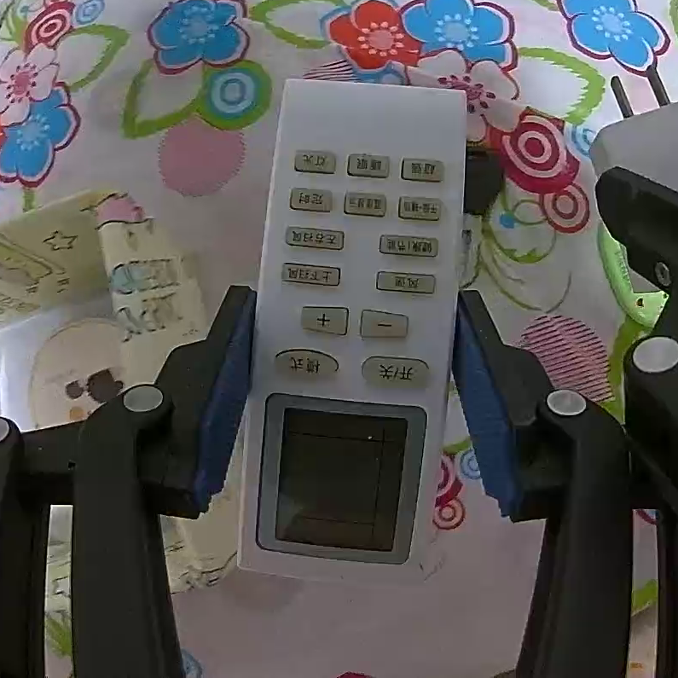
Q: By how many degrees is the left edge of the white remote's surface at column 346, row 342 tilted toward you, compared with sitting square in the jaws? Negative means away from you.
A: -5
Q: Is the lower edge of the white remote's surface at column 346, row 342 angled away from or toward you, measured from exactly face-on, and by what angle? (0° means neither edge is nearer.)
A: 4 degrees away from me
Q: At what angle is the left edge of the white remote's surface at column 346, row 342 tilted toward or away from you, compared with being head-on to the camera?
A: 4 degrees away from me
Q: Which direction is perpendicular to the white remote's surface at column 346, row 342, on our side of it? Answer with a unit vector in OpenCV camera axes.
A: [-0.09, 0.06, -0.99]
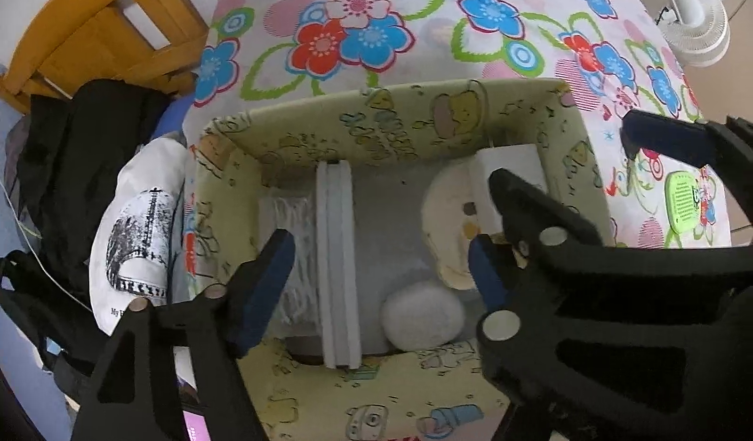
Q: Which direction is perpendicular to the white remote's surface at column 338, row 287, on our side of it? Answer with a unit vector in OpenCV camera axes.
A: [0.01, -0.13, -0.99]
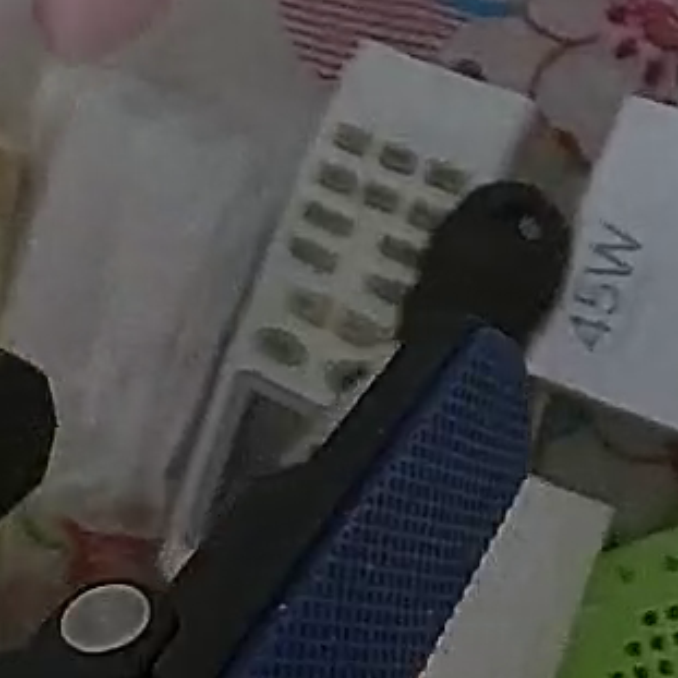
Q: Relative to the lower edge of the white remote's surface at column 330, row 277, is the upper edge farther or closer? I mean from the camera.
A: Farther
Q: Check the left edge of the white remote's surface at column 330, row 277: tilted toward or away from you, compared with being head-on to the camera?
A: Away from me
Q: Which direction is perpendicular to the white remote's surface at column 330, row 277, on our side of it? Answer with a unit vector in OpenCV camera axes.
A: [-0.50, -0.19, -0.84]
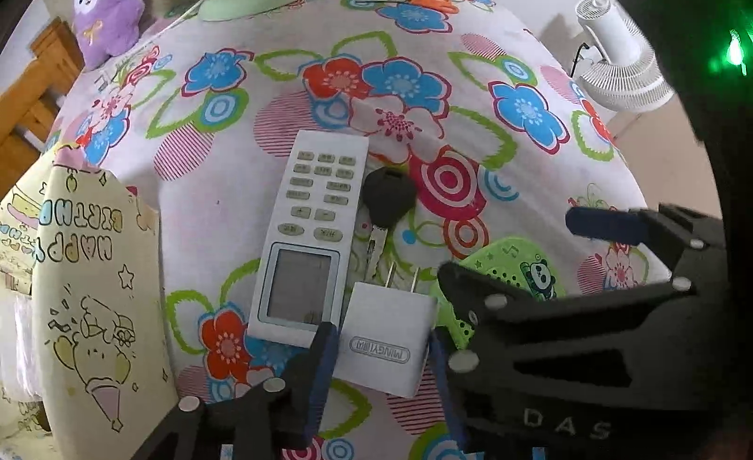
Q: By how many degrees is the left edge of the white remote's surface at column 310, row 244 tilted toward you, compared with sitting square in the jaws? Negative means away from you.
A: 4
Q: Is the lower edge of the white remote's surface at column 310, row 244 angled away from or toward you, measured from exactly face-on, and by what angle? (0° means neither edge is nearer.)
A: 18 degrees toward me
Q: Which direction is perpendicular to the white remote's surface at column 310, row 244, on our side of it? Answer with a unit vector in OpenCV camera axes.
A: [0.08, -0.35, -0.93]
